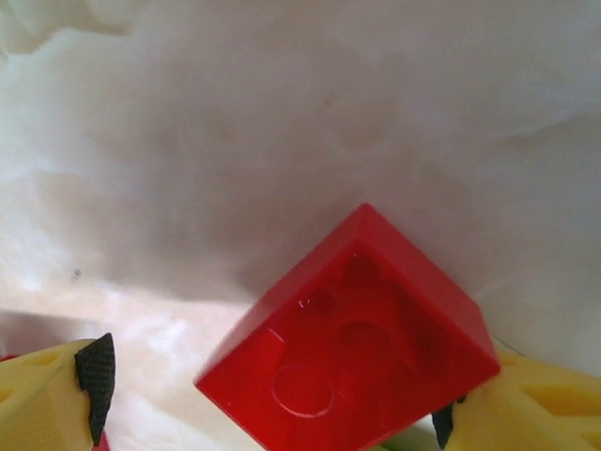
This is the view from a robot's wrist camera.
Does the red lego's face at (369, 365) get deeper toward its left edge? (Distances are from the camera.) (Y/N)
Y
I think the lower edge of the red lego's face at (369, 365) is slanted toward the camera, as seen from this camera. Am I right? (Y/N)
N
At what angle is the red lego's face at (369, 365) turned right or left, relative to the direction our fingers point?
19 degrees left
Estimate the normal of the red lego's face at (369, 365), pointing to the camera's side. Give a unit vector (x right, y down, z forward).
[-0.25, 0.30, -0.92]
